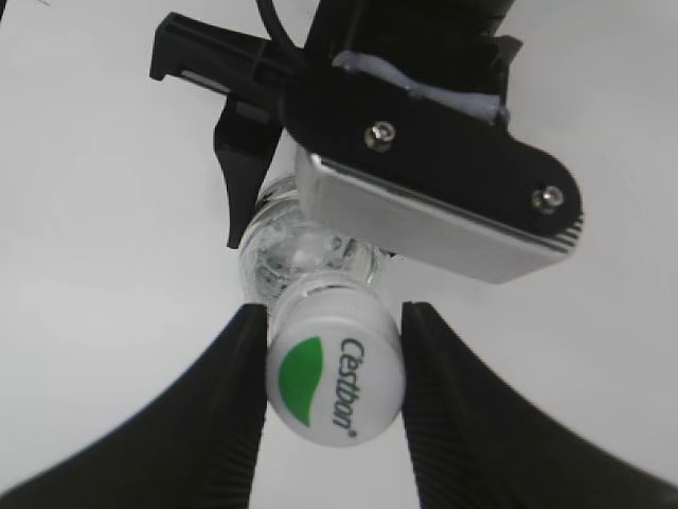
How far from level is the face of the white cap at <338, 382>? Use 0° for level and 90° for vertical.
7 deg
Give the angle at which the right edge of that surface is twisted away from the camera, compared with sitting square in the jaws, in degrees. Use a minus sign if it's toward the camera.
-2
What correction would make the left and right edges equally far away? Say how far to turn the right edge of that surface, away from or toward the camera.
turn it away from the camera by 1 deg
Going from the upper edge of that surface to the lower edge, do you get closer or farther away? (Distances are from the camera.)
farther away
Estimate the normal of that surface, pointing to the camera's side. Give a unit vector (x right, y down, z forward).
(-0.01, 0.22, -0.98)
